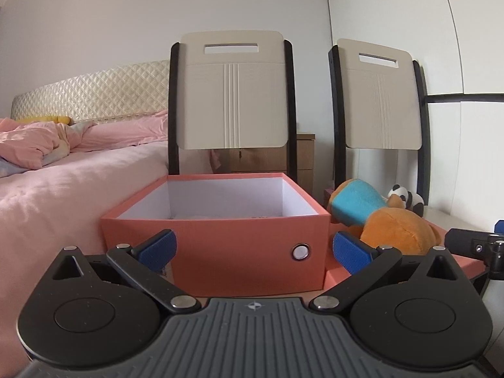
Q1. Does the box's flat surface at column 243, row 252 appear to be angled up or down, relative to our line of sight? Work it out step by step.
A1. Normal (right, down, forward): (0.06, 0.23, -0.97)
Result: Down.

